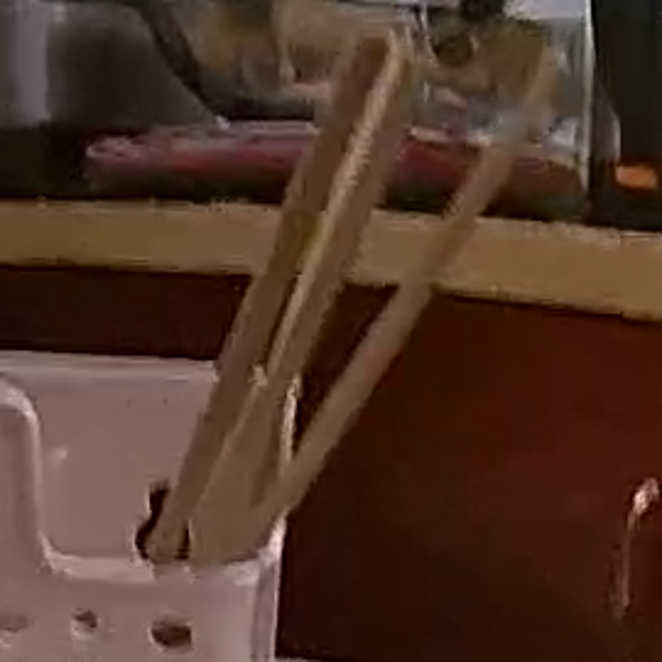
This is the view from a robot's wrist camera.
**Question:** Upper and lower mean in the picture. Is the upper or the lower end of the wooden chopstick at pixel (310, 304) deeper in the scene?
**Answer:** The lower end

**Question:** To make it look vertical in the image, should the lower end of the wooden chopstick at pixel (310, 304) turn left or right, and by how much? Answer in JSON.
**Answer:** {"turn": "right", "degrees": 22}

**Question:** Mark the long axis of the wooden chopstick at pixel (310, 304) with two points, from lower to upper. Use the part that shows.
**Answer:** (205, 564) and (412, 45)

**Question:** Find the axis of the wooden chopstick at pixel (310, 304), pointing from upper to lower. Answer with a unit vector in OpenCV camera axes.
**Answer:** x=-0.31, y=0.74, z=0.59

